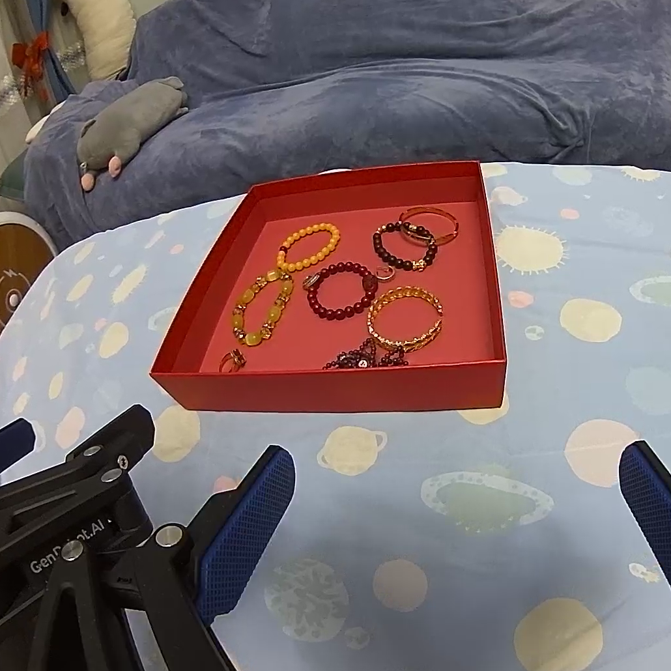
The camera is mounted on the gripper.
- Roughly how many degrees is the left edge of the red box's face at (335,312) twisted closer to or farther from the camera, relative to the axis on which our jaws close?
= Farther from the camera by 2°.
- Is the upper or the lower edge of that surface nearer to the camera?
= The lower edge.
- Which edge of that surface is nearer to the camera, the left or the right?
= The right edge.
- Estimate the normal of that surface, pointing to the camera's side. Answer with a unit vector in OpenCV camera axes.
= x=-0.27, y=-0.62, z=-0.74
